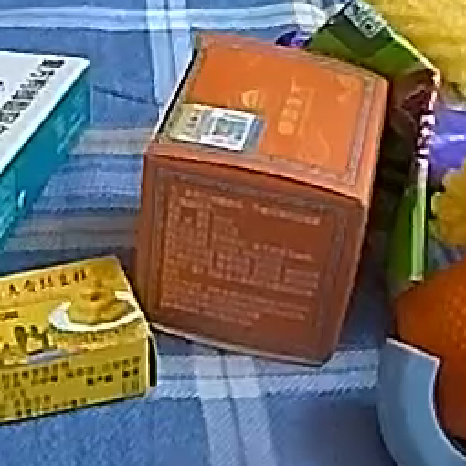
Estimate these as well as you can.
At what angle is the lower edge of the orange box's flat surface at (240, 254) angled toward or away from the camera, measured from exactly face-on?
Away from the camera by 40 deg
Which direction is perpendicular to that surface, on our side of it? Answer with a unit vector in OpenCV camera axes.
[-0.19, 0.62, -0.76]
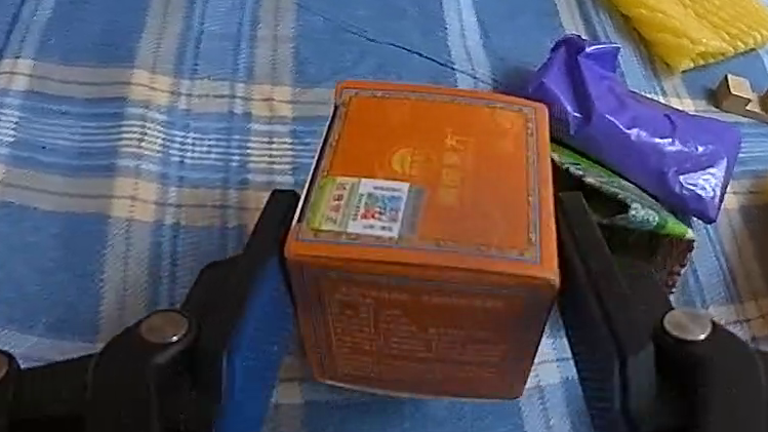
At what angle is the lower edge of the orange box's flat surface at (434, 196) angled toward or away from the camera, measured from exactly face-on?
Toward the camera by 39 deg
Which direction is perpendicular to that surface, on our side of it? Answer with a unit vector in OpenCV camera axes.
[0.00, -0.60, -0.80]
